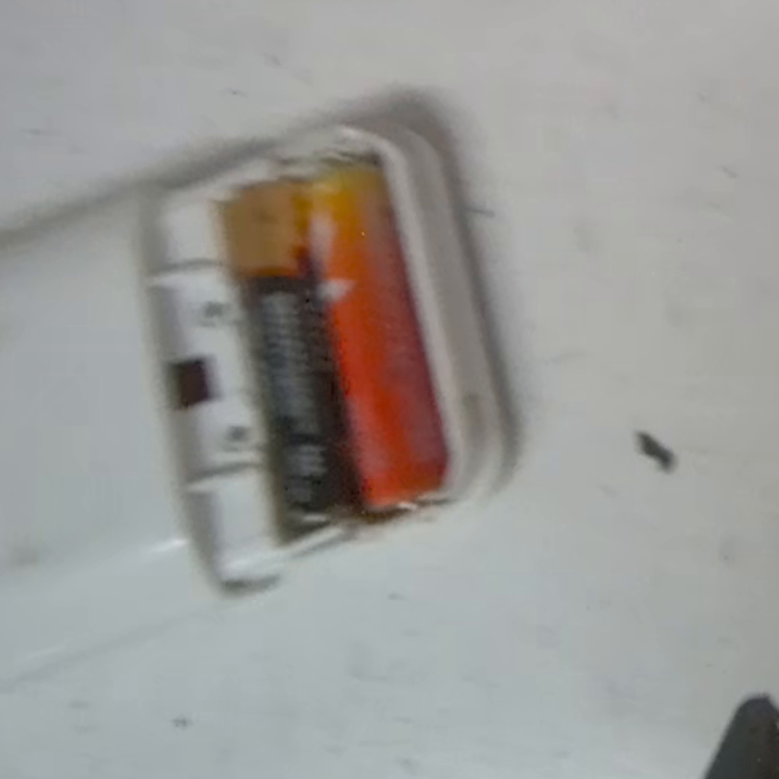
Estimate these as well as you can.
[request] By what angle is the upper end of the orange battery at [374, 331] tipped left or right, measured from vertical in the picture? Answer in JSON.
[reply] {"direction": "left", "degrees": 12}
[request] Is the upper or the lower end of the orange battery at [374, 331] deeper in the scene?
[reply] Upper.
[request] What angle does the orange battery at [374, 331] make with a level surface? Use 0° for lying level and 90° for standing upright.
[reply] 2 degrees.
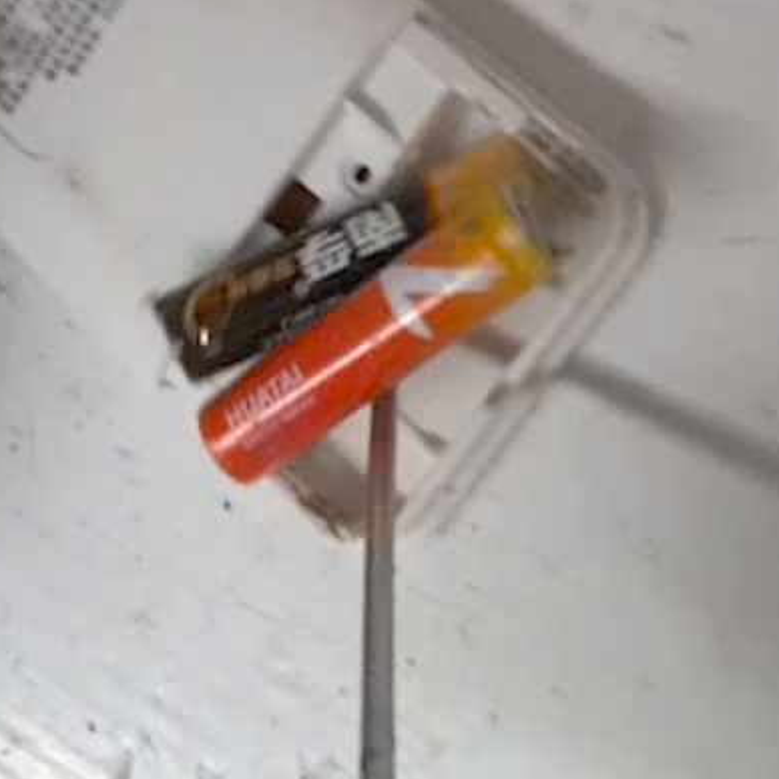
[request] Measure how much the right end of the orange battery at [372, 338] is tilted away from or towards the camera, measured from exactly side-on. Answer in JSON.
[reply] {"direction": "towards", "degrees": 16}
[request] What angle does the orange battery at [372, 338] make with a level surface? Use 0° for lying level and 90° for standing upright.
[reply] 0 degrees.
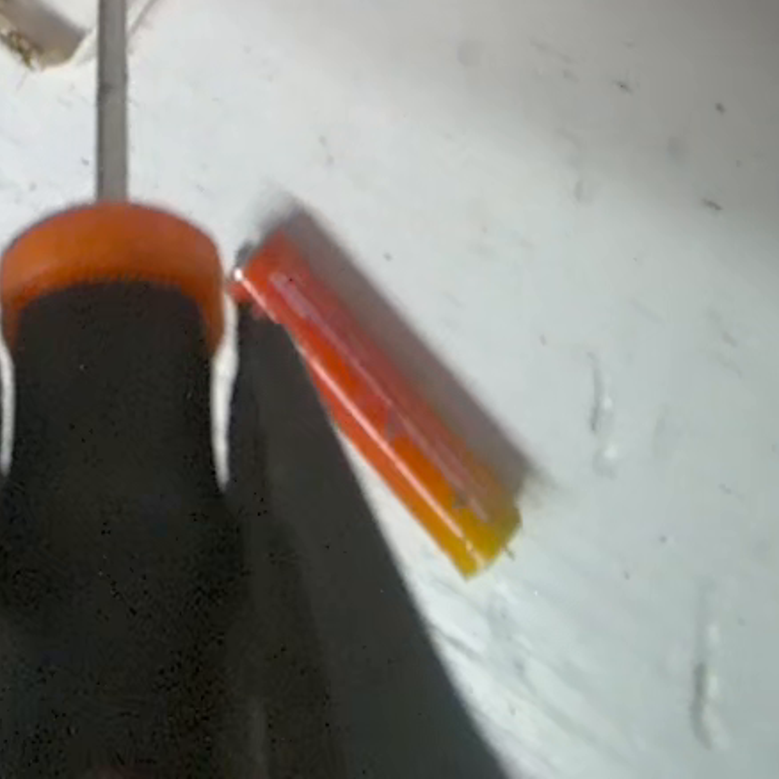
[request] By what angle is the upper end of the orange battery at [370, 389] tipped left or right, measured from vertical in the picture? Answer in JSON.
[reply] {"direction": "left", "degrees": 38}
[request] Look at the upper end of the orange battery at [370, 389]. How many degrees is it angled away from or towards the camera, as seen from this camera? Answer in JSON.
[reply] {"direction": "away", "degrees": 4}
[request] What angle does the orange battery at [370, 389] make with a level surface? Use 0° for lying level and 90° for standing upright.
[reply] 10 degrees.
